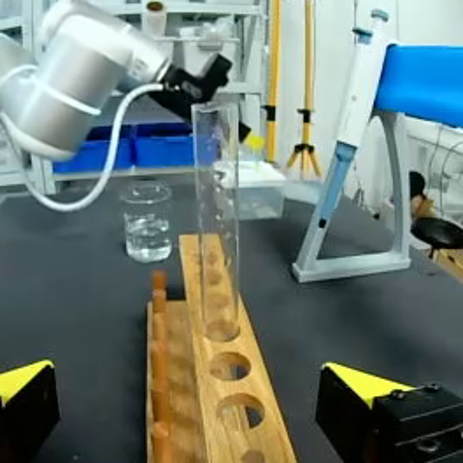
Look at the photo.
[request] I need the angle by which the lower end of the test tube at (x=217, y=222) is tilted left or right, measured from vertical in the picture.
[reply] Right by 1 degree
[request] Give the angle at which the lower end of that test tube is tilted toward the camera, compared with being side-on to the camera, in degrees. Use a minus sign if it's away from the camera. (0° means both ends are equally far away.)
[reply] -21
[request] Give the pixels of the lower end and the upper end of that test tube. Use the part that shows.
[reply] (x=218, y=341) and (x=214, y=104)
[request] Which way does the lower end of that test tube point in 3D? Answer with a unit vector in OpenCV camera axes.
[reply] [0.00, 0.94, 0.34]
